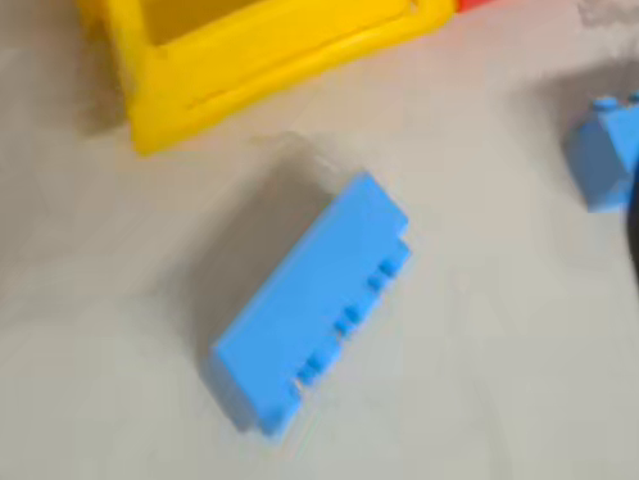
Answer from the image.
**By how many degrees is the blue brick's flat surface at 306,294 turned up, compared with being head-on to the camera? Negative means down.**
17

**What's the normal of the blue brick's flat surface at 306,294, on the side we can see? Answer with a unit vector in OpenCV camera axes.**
x=0.08, y=-0.33, z=-0.94

